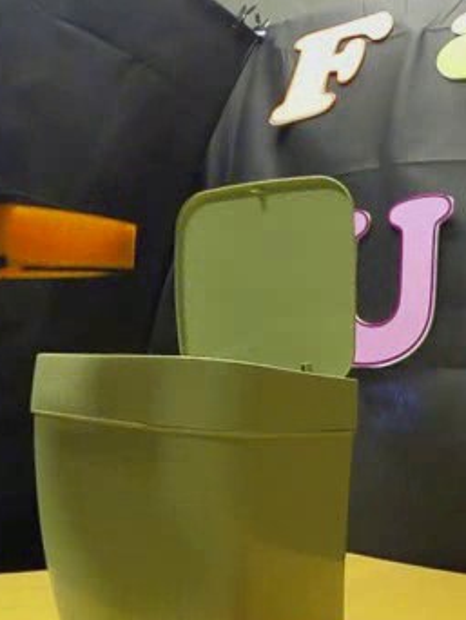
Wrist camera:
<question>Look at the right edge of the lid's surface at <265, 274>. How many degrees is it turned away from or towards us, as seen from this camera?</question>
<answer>30° towards us</answer>
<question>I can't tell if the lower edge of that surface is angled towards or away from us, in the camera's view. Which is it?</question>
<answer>Towards us</answer>
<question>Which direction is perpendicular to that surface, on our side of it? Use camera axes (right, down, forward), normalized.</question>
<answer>(-0.54, -0.10, -0.84)</answer>
